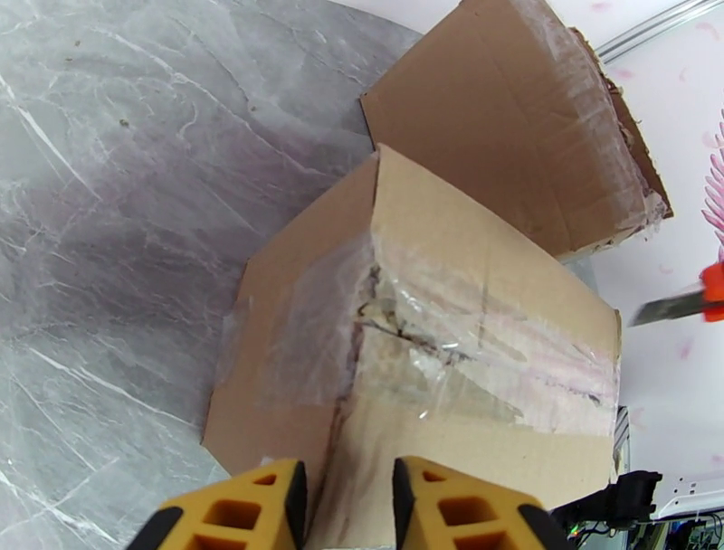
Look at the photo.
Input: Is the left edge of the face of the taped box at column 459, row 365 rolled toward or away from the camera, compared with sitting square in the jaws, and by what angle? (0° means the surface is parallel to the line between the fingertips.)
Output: 32° toward the camera
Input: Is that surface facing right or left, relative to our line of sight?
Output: right
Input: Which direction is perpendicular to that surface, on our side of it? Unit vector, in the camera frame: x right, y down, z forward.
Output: x=0.56, y=-0.22, z=-0.80
